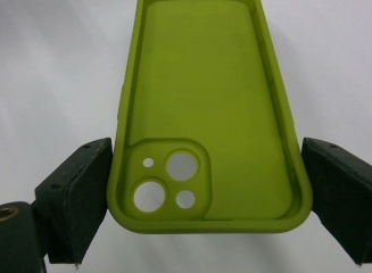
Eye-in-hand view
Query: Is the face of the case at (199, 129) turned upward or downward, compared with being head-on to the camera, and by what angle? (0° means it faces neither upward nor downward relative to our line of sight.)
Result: up by 29 degrees
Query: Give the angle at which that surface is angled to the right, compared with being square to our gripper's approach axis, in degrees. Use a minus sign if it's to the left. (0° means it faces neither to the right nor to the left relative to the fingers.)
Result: 1
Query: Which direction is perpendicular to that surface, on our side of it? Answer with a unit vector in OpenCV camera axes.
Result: (0.03, -0.46, -0.89)
